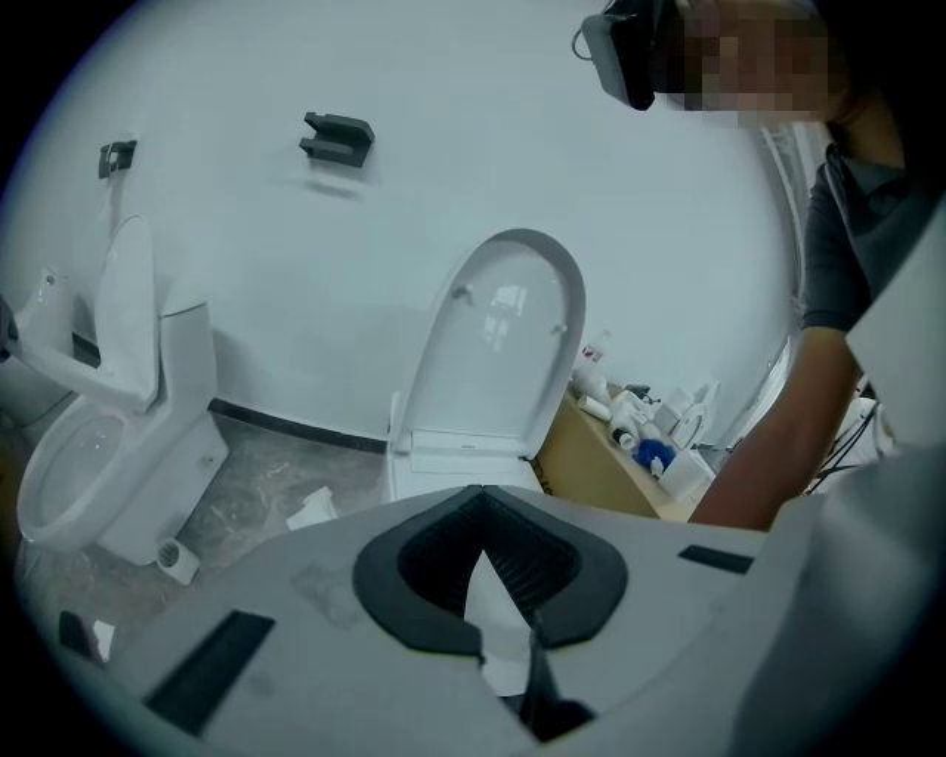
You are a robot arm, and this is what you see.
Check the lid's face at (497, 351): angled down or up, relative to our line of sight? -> Down.
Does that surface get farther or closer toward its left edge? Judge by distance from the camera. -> Closer.
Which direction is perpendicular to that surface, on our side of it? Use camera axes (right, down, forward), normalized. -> x=0.32, y=0.38, z=-0.87
